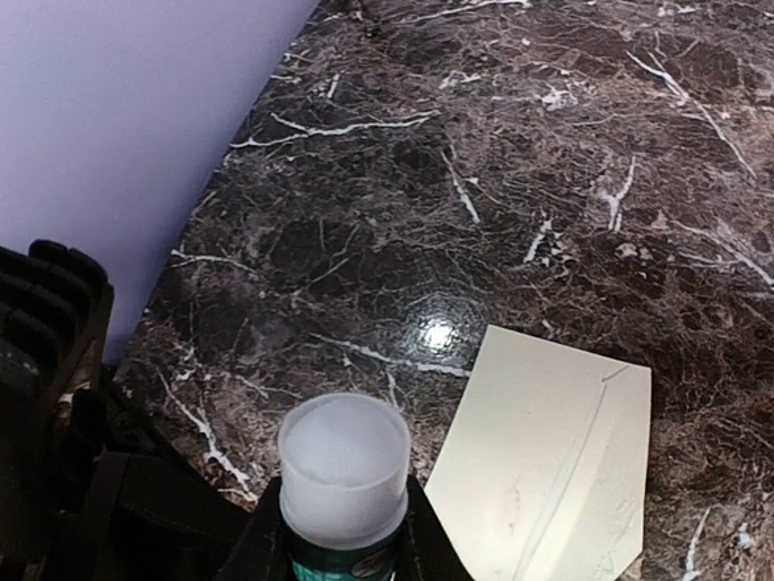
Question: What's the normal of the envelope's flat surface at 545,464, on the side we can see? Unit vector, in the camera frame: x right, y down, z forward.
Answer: [-0.41, -0.32, -0.85]

